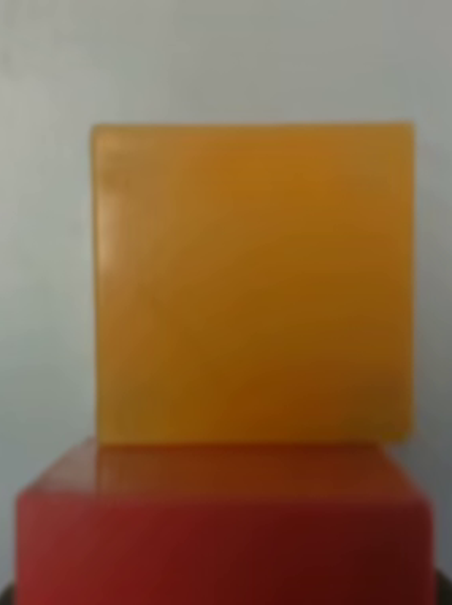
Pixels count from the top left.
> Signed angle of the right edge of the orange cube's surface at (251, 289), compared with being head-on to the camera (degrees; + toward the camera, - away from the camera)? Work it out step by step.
Normal (right, down, forward): [0.08, 0.02, -1.00]
Result: -6
